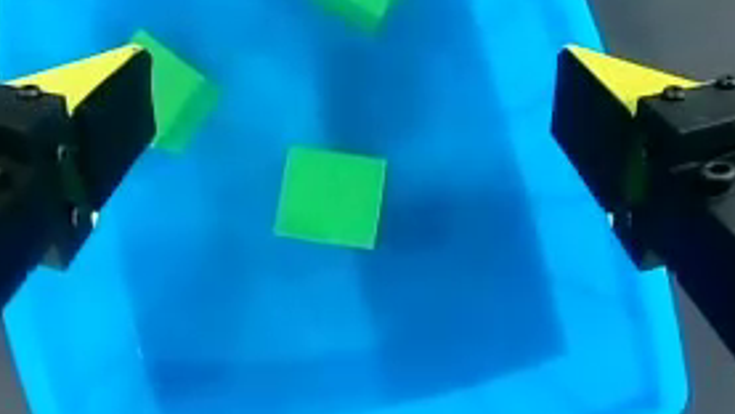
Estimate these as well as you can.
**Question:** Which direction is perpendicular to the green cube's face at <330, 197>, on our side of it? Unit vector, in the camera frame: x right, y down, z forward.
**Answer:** (0.08, 0.03, -1.00)

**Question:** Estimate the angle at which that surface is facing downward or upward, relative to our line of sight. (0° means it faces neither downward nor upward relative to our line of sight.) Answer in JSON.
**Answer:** {"direction": "down", "degrees": 1}

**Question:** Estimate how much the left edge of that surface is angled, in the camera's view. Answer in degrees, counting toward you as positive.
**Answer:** 1

